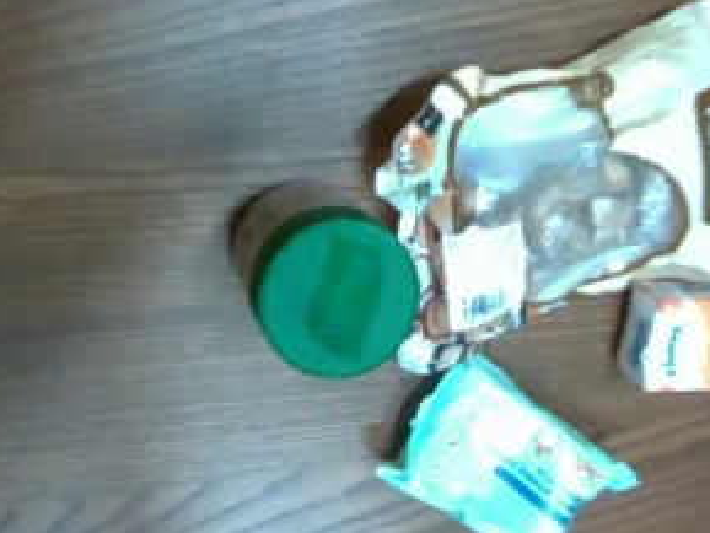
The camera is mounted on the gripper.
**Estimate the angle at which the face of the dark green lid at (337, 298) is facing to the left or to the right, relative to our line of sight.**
14 deg to the right

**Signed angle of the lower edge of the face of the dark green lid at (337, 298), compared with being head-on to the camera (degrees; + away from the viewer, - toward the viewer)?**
18

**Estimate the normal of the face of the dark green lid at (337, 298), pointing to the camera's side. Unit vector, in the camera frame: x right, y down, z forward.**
x=0.25, y=0.27, z=-0.93

